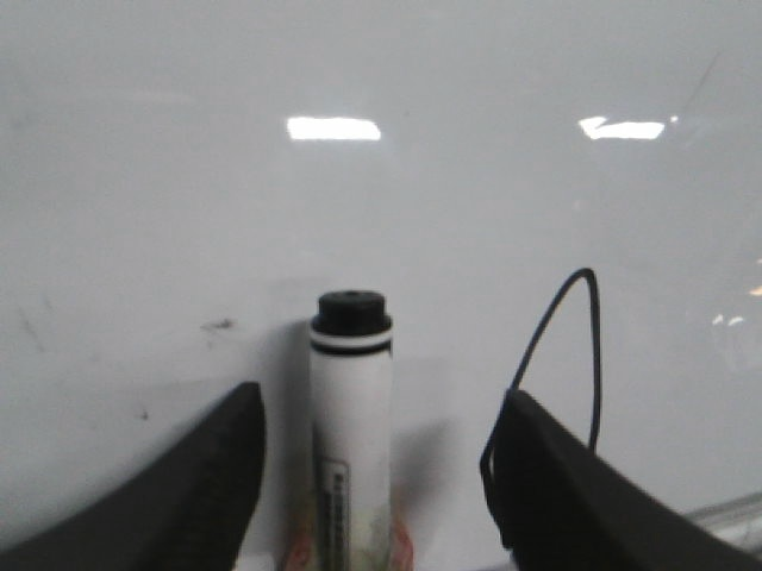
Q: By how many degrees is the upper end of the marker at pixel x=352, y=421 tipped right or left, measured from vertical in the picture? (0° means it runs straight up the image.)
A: 0°
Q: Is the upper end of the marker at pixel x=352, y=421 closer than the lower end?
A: yes
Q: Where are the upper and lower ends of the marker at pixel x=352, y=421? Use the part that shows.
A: x=351, y=290 and x=353, y=570
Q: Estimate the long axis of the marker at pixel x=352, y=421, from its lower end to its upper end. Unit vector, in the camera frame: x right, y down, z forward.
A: (0.00, -0.98, -0.20)
